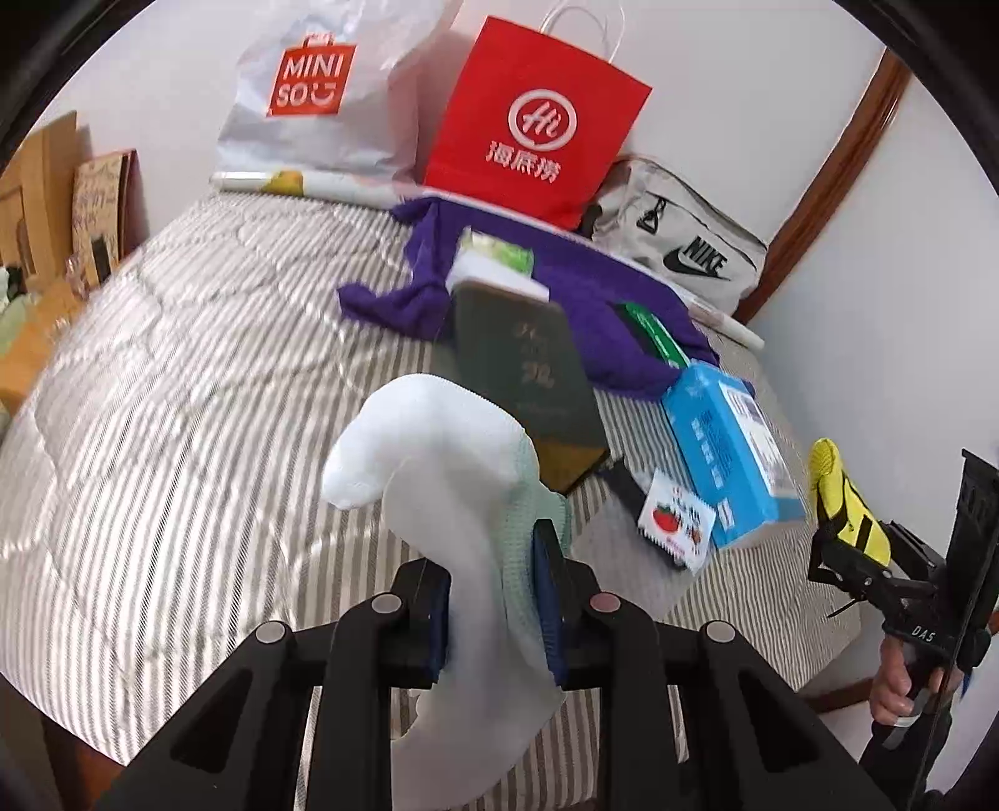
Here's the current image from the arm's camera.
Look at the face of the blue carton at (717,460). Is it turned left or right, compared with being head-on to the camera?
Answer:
left
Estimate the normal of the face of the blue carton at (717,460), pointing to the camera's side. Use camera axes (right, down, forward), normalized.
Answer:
(-0.95, -0.12, -0.29)
